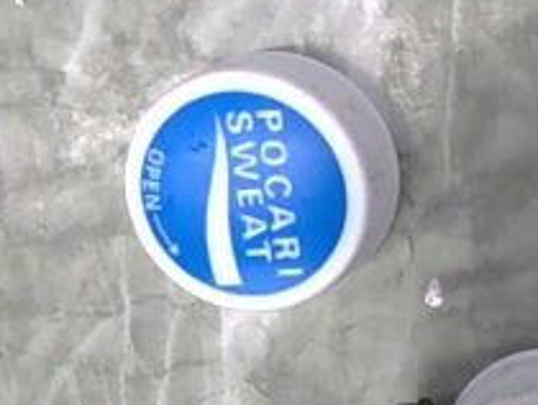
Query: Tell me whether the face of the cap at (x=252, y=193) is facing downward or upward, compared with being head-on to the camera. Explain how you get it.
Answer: Normal (right, down, forward): [-0.29, 0.20, -0.94]
Result: down
